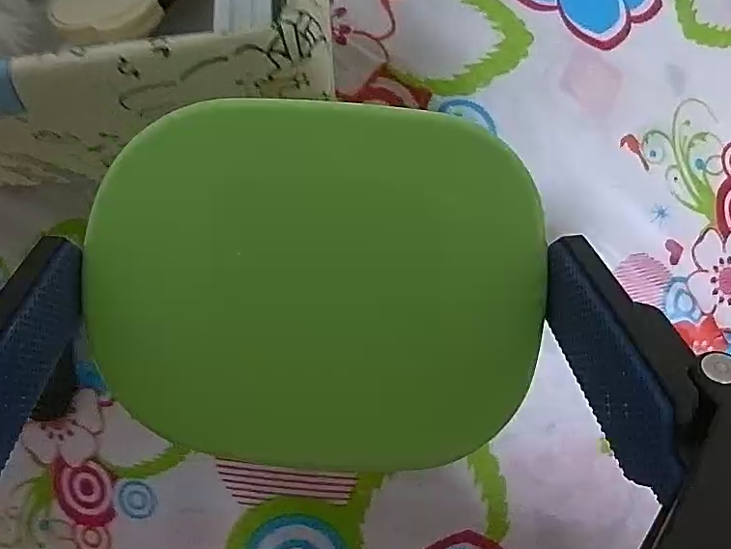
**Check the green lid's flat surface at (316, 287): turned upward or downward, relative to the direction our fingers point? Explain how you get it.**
Normal (right, down, forward): (0.05, 0.10, -0.99)
Fingers: (-0.08, -0.55, 0.83)
Result: up

